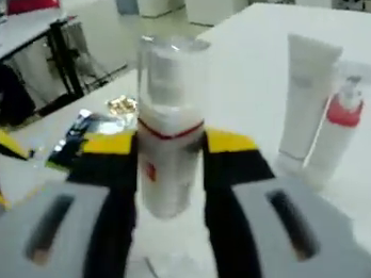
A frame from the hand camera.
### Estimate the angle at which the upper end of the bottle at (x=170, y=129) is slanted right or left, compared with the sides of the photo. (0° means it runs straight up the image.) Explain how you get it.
Ends: upper (x=175, y=37); lower (x=164, y=219)
Result: 3° right

